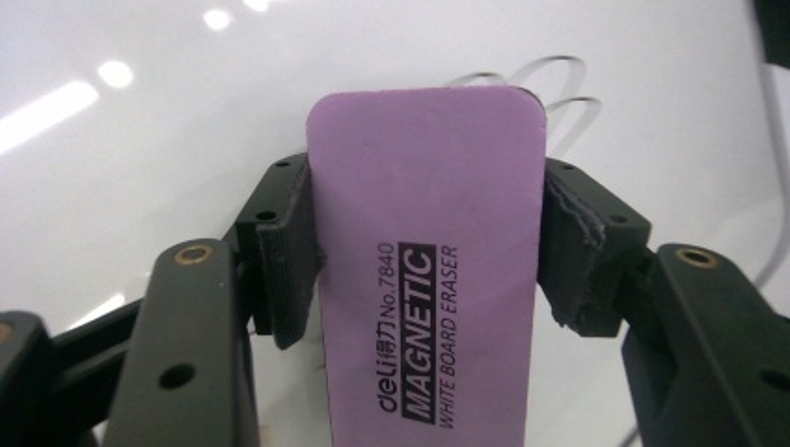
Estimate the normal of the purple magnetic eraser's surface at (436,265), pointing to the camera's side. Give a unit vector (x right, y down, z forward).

(-0.19, 0.22, -0.96)

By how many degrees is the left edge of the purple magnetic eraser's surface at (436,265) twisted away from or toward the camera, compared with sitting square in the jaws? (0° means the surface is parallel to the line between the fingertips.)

Away from the camera by 11 degrees.

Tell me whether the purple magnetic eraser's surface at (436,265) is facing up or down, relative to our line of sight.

Down.

